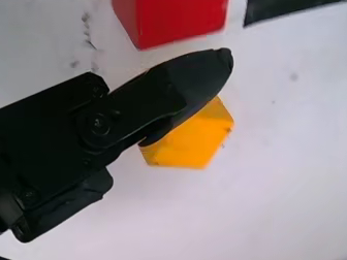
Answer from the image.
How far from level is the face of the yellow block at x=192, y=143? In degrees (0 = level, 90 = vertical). 2°
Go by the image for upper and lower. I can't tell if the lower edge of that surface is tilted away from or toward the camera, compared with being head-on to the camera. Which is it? away from the camera
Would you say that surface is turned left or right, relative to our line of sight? right
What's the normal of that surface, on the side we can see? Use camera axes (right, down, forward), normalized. x=0.37, y=0.70, z=-0.62
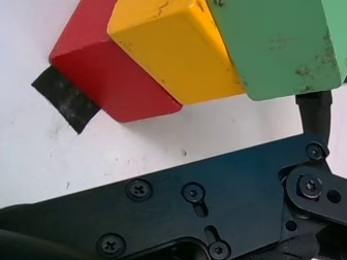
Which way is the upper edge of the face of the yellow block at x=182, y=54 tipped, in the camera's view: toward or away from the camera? toward the camera
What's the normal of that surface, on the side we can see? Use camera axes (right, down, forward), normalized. x=-0.27, y=0.83, z=-0.49
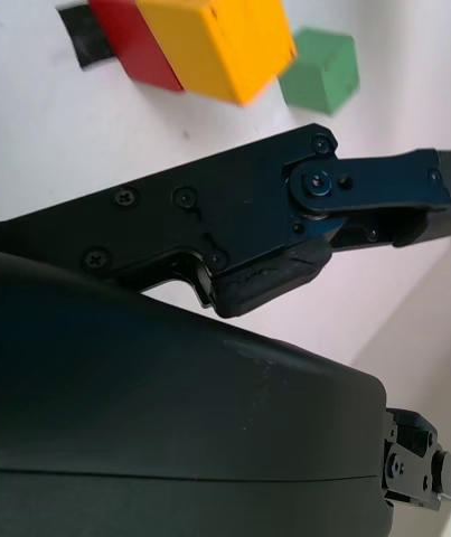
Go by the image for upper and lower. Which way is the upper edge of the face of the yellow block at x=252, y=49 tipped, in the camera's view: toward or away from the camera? toward the camera
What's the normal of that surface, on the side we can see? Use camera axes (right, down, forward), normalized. x=0.68, y=0.41, z=-0.61
